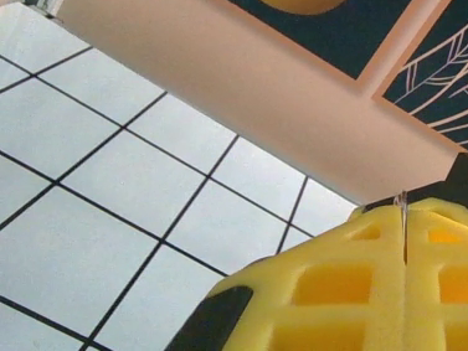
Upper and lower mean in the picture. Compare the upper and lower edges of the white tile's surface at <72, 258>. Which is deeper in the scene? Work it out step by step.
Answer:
Normal (right, down, forward): [0.41, -0.67, -0.62]
Result: the upper edge
